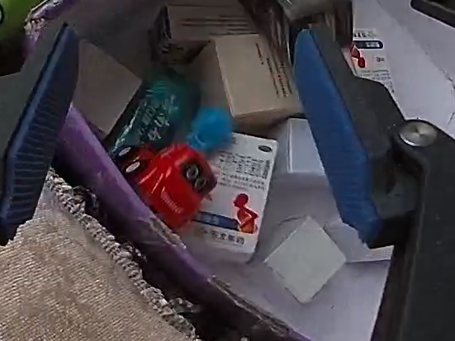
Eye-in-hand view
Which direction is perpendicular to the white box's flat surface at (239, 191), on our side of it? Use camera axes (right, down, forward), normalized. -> x=0.19, y=-0.22, z=-0.96
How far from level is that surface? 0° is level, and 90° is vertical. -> 12 deg
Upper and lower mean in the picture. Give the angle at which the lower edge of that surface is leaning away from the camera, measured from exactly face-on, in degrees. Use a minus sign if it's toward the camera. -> -11
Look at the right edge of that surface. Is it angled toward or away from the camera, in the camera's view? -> Away
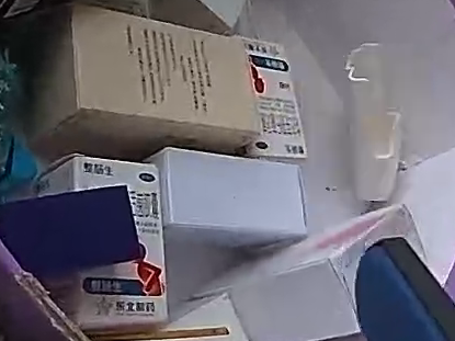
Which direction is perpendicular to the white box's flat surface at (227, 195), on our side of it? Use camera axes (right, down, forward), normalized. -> x=0.63, y=-0.26, z=-0.73
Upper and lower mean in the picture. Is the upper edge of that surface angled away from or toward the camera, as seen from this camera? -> Away
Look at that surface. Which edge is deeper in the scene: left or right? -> The right edge
